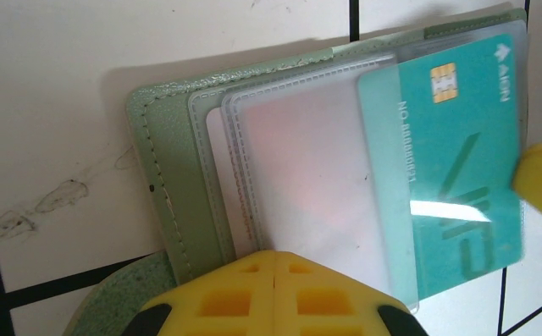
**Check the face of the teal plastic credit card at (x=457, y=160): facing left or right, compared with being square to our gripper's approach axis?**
Right.

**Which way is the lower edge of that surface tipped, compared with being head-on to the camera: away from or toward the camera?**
Away.

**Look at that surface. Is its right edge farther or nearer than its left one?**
Farther.

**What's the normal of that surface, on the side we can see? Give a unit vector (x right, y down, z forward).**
[0.23, 0.29, -0.93]

